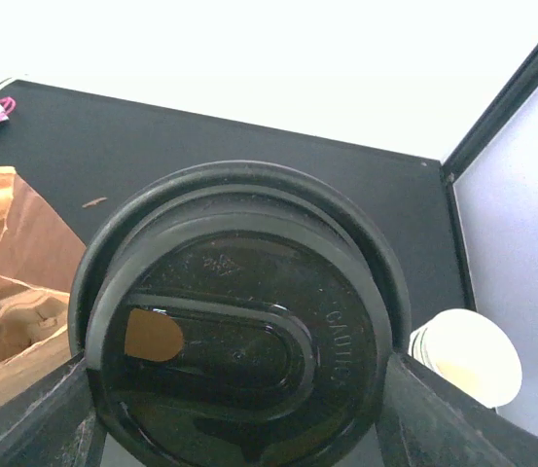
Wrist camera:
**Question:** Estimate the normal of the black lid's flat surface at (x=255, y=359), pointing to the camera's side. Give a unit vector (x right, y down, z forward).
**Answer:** [0.07, 0.23, -0.97]

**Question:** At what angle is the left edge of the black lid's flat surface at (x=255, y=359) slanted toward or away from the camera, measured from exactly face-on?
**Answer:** toward by 2 degrees

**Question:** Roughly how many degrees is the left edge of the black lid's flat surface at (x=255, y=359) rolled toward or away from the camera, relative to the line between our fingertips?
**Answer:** 0 degrees

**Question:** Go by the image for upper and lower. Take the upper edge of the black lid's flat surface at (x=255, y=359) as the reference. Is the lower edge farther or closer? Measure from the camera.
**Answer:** farther

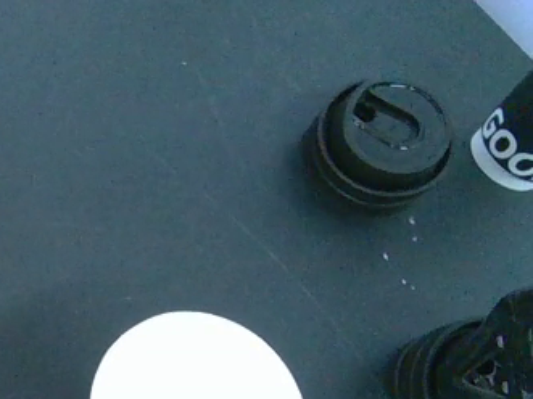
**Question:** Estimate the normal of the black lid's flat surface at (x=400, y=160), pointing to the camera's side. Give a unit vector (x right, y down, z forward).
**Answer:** [0.33, -0.46, -0.82]

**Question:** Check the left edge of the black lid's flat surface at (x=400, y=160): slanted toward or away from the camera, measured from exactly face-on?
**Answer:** toward

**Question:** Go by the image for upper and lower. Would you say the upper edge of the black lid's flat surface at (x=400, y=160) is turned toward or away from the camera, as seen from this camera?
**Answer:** away

